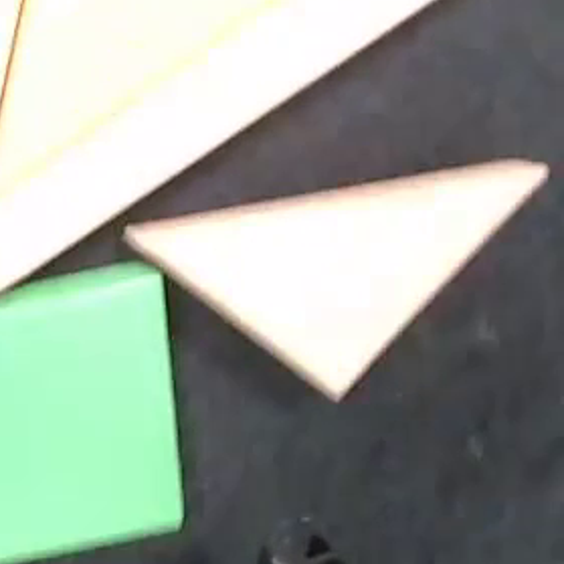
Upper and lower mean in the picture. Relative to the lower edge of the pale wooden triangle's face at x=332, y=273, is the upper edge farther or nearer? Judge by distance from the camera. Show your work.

Normal (right, down, forward): x=0.38, y=0.21, z=-0.90
Result: nearer

